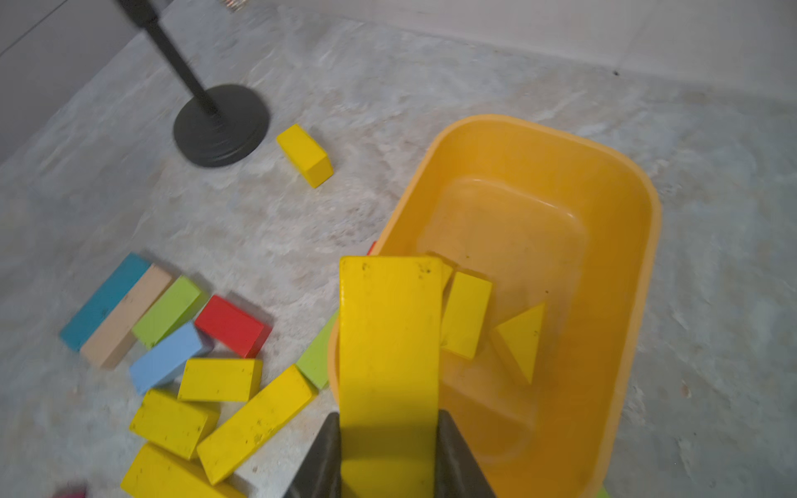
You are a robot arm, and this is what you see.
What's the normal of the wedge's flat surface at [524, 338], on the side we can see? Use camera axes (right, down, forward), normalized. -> x=-0.07, y=-0.37, z=-0.93
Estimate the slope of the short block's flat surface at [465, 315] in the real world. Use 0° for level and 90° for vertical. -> 1°
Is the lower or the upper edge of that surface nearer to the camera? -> The lower edge
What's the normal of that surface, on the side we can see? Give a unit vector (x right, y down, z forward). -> x=-0.08, y=-0.42, z=-0.90
